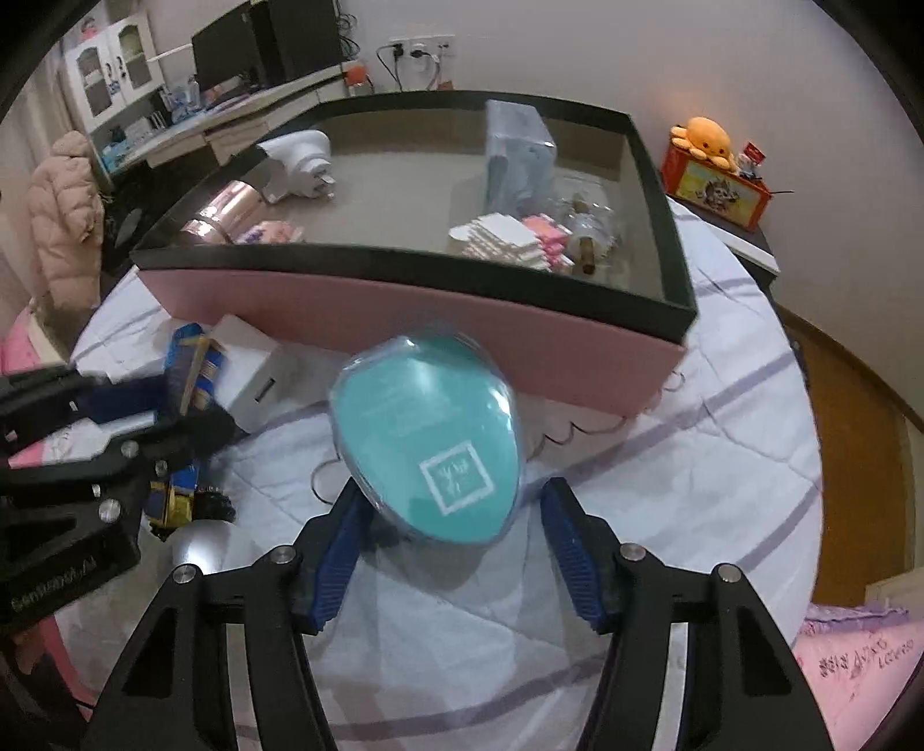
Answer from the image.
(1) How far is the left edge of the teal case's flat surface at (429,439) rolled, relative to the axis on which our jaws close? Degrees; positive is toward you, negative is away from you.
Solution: -1
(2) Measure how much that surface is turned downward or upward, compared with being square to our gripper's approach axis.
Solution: 38 degrees up.
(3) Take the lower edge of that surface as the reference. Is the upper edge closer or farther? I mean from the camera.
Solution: Farther.
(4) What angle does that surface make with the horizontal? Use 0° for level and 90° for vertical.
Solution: 6 degrees.
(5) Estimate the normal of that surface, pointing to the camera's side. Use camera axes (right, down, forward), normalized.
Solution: [0.00, -0.44, -0.90]
